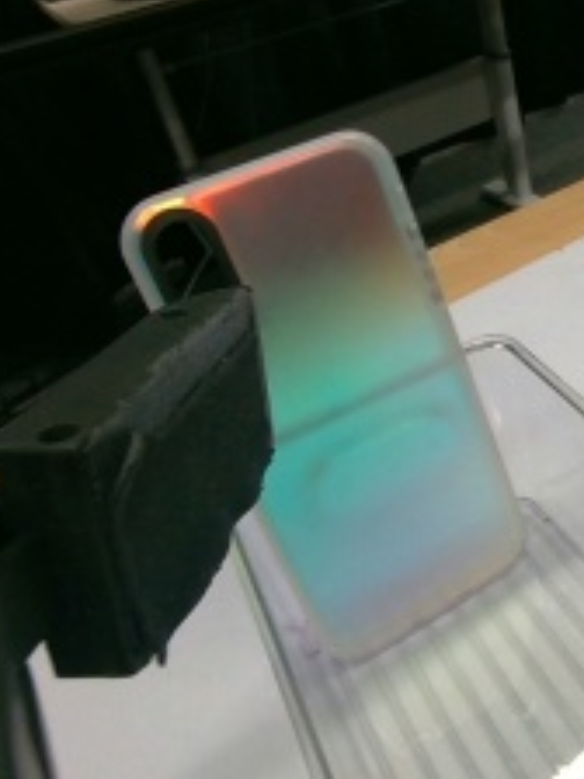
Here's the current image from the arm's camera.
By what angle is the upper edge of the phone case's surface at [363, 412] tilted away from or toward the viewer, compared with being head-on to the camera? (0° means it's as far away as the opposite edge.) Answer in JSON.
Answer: {"direction": "toward", "degrees": 16}
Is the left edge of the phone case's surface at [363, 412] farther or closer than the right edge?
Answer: closer
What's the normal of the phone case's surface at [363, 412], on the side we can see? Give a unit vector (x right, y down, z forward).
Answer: x=0.16, y=0.24, z=-0.96
